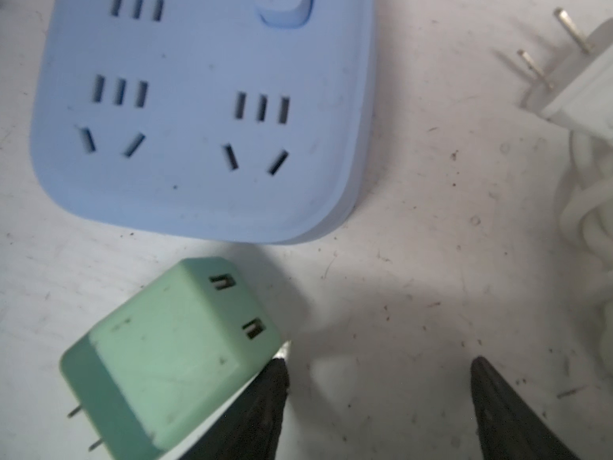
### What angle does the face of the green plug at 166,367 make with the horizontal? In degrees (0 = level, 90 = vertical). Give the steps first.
Normal (right, down, forward): [-0.30, -0.08, -0.95]
Up: [-0.28, -0.04, -0.96]
Result: 2 degrees

